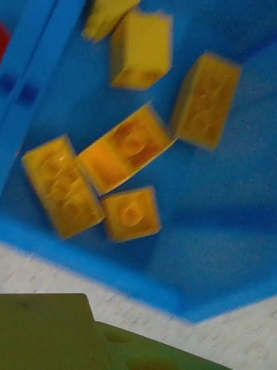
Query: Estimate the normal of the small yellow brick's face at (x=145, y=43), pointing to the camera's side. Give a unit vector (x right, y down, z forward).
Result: [0.43, -0.11, -0.90]
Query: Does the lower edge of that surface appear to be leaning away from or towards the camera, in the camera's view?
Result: towards
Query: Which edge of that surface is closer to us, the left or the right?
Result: left
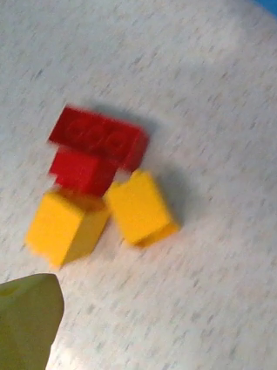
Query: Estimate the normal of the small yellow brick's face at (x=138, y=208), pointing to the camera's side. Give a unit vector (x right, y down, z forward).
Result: [-0.32, -0.24, -0.92]
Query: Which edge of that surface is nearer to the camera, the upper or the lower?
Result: lower
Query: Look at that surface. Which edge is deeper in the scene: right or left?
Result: left
